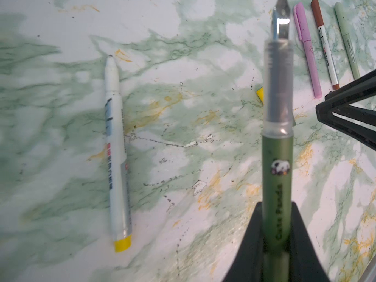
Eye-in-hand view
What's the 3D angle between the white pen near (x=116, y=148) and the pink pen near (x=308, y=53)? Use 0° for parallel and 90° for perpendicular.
6°

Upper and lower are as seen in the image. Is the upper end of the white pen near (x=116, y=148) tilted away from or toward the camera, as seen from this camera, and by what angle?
Away from the camera by 4°

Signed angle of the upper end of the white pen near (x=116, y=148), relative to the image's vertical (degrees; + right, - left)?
-3

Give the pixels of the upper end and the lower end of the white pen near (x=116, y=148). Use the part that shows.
(x=110, y=55) and (x=121, y=251)

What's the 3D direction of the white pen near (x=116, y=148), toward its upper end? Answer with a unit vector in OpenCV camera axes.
x=-0.14, y=-0.99, z=0.04

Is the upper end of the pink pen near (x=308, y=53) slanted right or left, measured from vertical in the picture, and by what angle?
Left by 14°

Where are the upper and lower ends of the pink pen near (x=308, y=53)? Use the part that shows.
(x=296, y=3) and (x=320, y=98)

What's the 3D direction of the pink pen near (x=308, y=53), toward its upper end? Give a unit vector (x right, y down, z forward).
x=-0.23, y=-0.97, z=0.00

